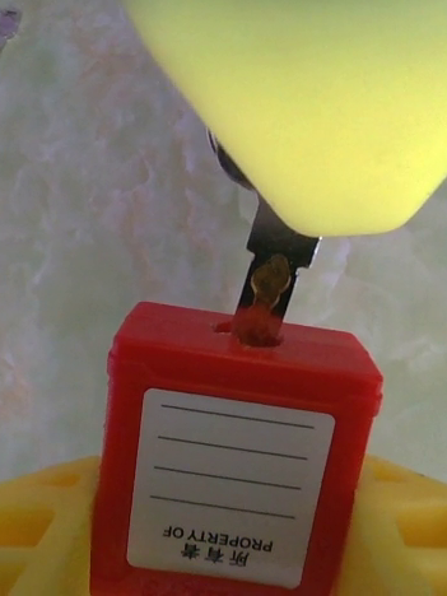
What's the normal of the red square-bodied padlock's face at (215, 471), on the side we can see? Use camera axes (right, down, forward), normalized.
x=-0.02, y=0.24, z=-0.97
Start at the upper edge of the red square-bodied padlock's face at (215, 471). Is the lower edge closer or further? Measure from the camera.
Further.
